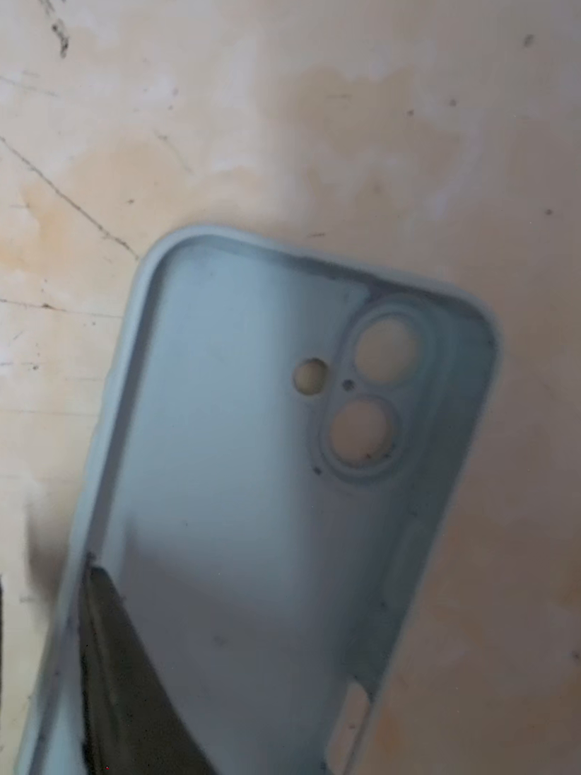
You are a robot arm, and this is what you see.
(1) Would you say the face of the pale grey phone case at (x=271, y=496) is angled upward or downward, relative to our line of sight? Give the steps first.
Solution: Normal (right, down, forward): x=0.47, y=0.22, z=-0.86
Result: down
